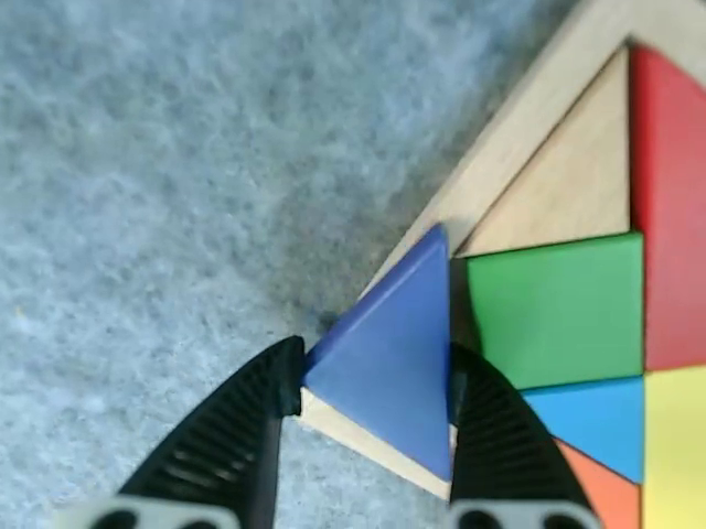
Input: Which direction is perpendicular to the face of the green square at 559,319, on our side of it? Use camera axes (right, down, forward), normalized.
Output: (-0.08, 0.41, -0.91)
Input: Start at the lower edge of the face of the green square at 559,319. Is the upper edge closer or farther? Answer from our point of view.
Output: Closer
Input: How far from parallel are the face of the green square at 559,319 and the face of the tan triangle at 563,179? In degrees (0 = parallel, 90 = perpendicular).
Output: 4°
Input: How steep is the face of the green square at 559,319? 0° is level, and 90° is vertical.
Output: 1°
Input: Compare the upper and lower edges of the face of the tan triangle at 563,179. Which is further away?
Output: The lower edge
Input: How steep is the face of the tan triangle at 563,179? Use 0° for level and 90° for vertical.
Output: 5°
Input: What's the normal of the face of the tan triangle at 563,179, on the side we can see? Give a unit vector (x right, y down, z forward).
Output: (-0.14, 0.40, -0.91)
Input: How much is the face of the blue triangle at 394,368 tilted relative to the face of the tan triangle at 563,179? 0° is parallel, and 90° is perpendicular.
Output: 2°
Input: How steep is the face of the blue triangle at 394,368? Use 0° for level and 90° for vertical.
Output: 2°
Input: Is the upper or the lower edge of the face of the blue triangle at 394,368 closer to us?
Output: The upper edge
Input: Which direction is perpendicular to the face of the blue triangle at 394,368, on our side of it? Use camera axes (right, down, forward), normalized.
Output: (-0.10, 0.41, -0.91)
